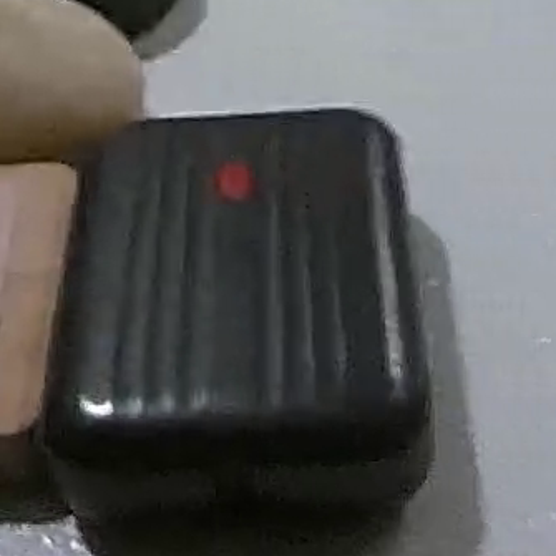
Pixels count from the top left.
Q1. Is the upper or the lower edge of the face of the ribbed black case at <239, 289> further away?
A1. upper

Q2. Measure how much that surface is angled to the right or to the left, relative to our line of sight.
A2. left by 9 deg

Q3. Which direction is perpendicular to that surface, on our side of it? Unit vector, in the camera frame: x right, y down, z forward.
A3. [-0.10, -0.67, -0.74]

